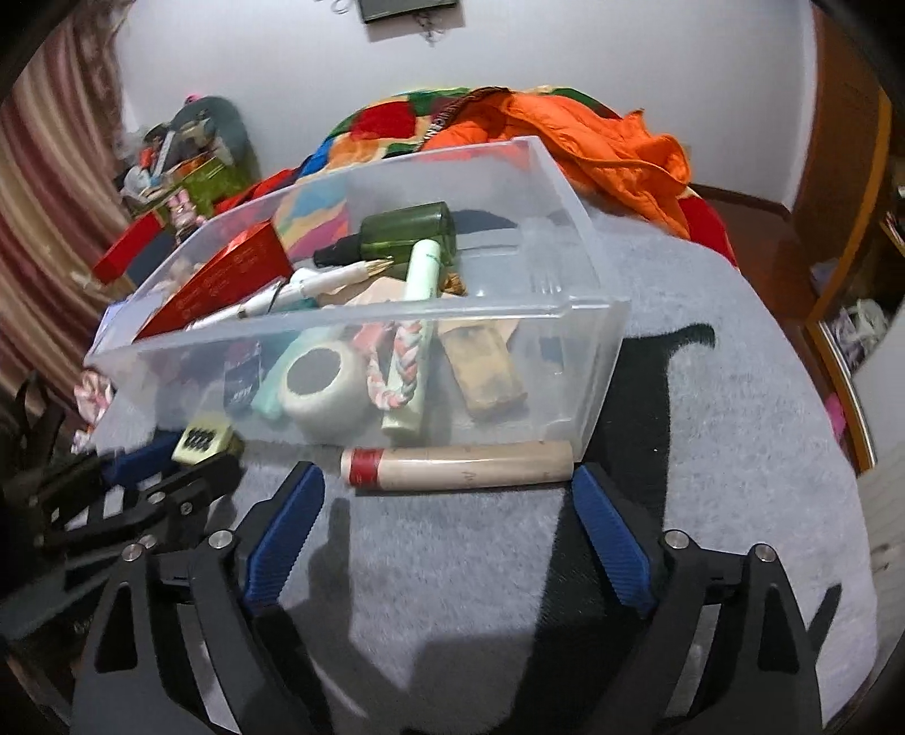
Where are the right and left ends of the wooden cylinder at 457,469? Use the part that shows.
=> 573,460 and 340,471
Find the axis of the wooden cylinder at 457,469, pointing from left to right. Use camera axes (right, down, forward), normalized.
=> x=0.99, y=-0.08, z=-0.11
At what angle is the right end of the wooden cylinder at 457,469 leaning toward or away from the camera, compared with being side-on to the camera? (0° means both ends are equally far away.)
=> 7 deg toward the camera
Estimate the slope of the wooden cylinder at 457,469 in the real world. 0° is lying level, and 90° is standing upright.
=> 1 deg
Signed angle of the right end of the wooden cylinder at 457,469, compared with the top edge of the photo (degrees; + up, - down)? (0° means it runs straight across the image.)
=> 3
